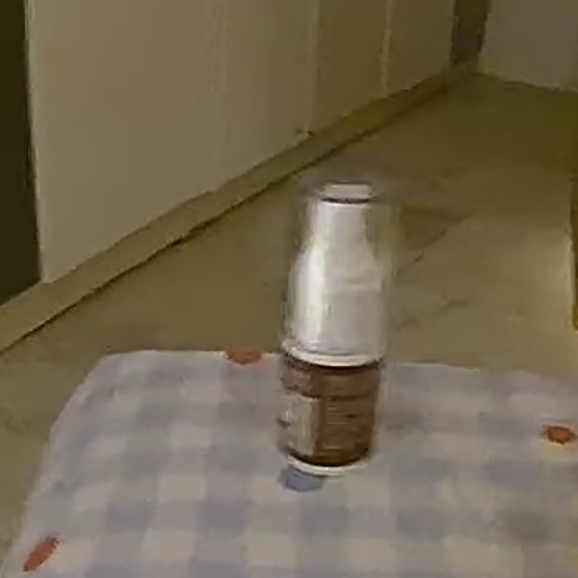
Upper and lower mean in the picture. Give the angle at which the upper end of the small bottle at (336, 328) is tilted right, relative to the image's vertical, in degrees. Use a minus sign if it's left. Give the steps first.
Ends: upper (349, 181); lower (322, 476)
Result: 5
